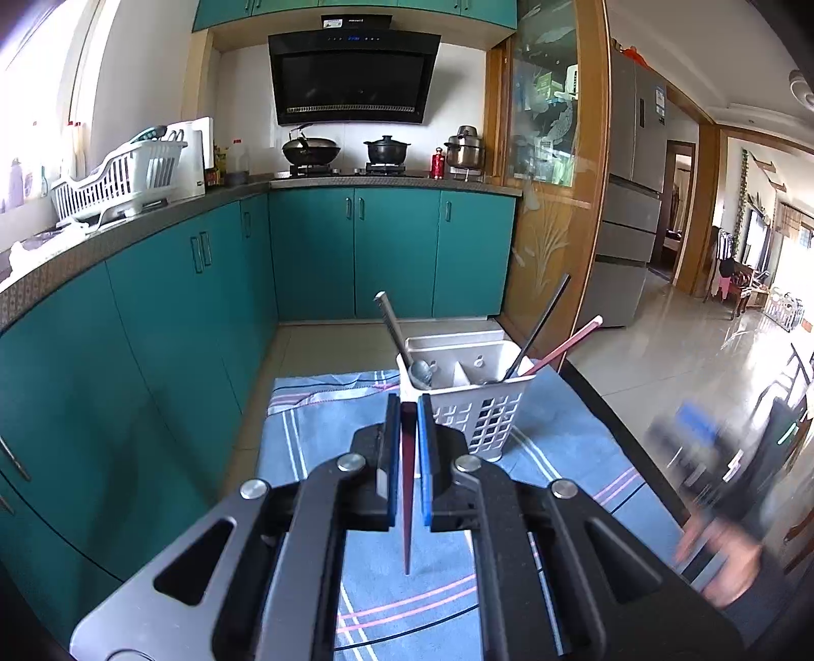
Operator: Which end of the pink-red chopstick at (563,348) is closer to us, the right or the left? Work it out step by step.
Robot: Ends: right (602,317); left (523,377)
Axis, left to right (right, down, forward): (0.44, -0.55, -0.70)
Result: right
